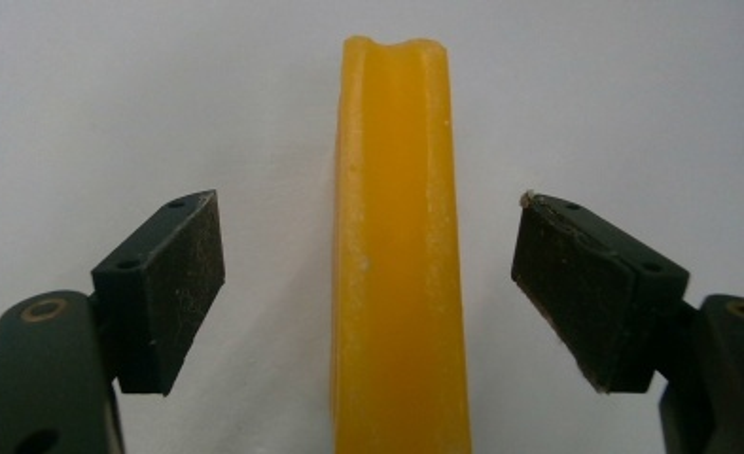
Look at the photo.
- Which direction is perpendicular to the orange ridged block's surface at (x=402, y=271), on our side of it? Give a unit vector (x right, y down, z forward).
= x=0.10, y=-0.27, z=-0.96
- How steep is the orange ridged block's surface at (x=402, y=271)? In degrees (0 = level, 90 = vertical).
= 2 deg
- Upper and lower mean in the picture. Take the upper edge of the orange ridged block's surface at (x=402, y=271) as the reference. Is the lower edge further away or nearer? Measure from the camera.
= Nearer
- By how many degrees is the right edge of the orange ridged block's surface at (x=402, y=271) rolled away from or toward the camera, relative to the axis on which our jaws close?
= Away by 2 deg
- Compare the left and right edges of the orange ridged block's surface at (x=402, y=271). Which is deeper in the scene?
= Right
